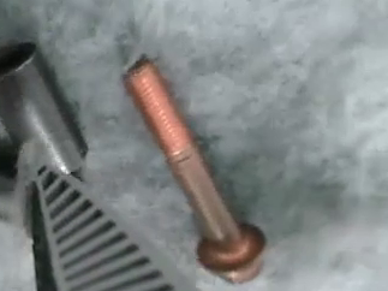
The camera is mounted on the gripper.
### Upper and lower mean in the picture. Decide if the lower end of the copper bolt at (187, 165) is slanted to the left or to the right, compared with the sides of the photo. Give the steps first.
Ends: lower (247, 280); upper (134, 61)
Result: to the right

